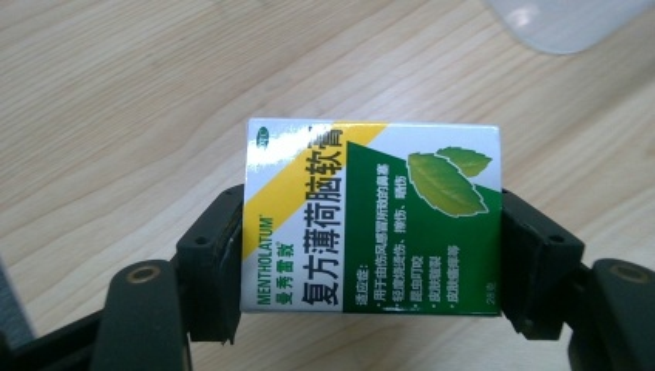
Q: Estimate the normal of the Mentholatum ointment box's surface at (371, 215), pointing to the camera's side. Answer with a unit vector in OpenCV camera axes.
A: x=-0.04, y=-0.07, z=-1.00
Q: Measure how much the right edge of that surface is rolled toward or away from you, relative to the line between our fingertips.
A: Toward me by 2°
